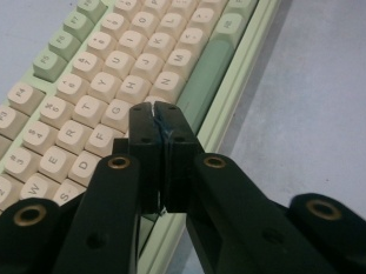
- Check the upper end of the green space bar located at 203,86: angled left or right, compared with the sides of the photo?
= right
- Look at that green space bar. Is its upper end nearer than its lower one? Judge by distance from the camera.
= nope
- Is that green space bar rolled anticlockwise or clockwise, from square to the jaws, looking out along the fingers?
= clockwise
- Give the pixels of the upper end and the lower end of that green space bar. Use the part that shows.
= 223,40 and 184,127
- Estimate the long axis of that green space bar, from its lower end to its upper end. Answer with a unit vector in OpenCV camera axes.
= x=0.36, y=-0.84, z=0.39
